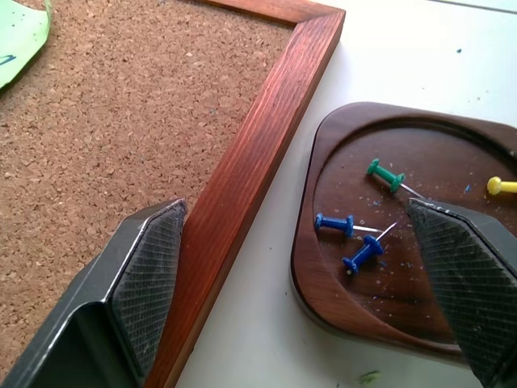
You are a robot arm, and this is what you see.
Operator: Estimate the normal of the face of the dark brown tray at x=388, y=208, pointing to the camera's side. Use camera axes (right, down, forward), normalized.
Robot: [0.01, -0.43, -0.90]
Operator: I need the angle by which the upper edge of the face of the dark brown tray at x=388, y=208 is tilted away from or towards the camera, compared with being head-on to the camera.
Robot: Away from the camera by 25 degrees.
